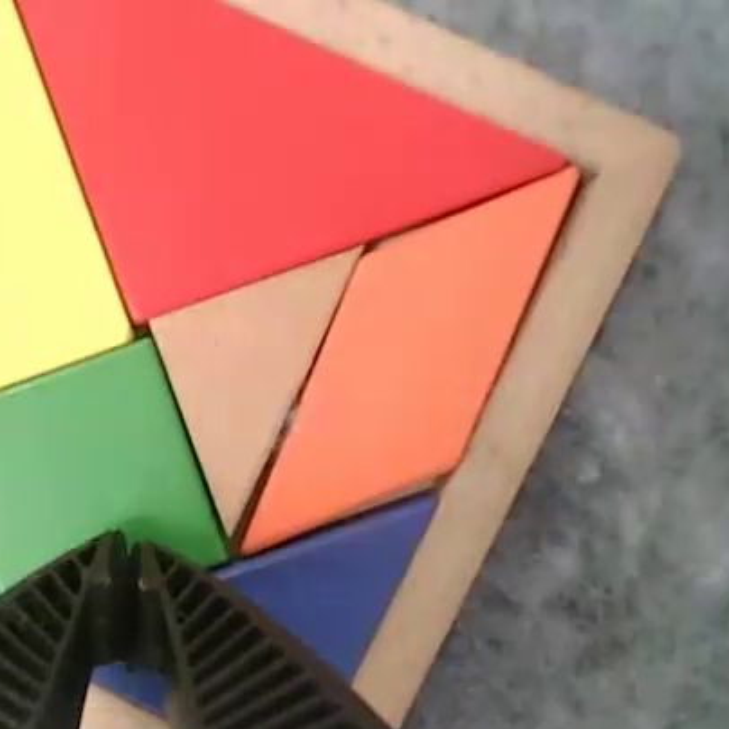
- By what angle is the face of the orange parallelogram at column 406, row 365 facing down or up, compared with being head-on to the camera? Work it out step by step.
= Normal (right, down, forward): [0.18, -0.05, -0.98]
Result: Up by 3 deg
